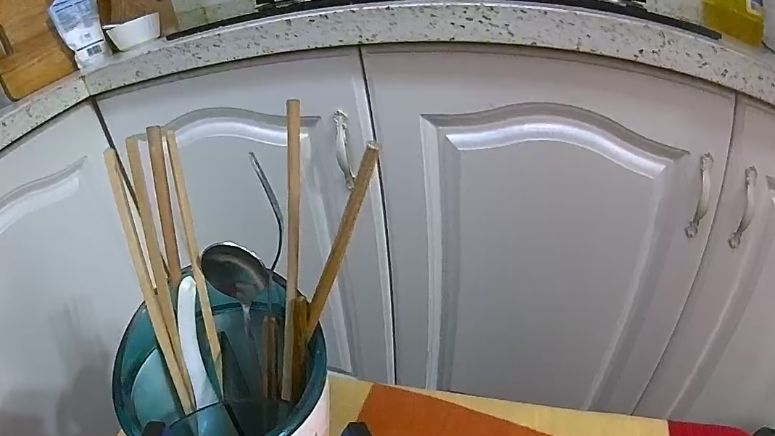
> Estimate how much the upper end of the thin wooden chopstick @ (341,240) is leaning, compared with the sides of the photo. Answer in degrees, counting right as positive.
20
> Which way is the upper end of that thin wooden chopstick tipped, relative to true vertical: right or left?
Right.
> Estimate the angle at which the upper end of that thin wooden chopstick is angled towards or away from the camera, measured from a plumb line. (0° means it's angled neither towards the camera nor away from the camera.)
Towards the camera by 12°.
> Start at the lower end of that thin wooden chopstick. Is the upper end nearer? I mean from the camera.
Yes.
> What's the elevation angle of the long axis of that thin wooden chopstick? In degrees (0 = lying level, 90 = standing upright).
65°.
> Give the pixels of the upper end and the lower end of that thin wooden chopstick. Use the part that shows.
(376,142) and (304,338)
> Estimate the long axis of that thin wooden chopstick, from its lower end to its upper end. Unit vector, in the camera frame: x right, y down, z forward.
[0.33, -0.75, -0.57]
